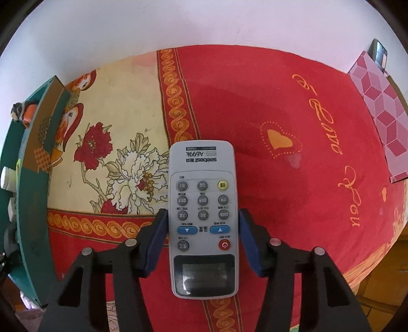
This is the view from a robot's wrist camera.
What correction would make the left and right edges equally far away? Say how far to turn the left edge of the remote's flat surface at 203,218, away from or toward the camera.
0 degrees
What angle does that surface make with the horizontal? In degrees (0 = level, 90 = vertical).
0 degrees
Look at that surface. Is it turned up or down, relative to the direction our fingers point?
up
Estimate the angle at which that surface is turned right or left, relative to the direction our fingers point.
0 degrees
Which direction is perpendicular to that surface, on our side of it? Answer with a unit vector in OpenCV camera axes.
(0.00, -0.30, -0.95)
